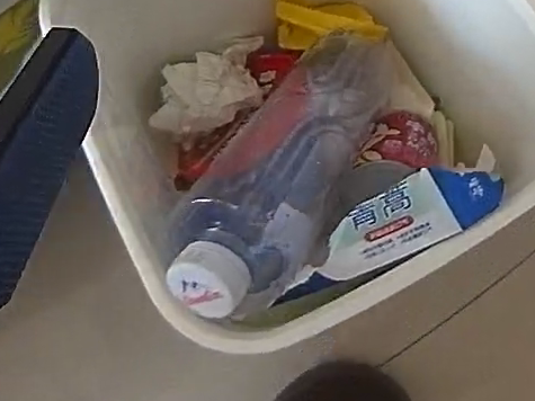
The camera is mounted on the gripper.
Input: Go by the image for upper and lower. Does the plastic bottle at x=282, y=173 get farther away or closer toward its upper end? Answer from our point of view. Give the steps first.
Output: Ends: upper x=364, y=29; lower x=196, y=313
Axis, lower to upper (right, down, forward): x=0.37, y=-0.64, z=0.67
Result: Farther away
